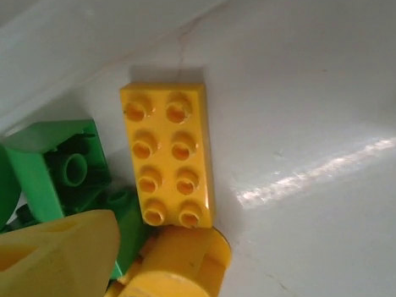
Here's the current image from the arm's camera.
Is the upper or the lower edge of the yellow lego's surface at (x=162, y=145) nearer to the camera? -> upper
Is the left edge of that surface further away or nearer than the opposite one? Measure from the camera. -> further away
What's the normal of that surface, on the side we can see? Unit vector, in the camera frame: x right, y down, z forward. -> (-0.29, 0.42, -0.86)
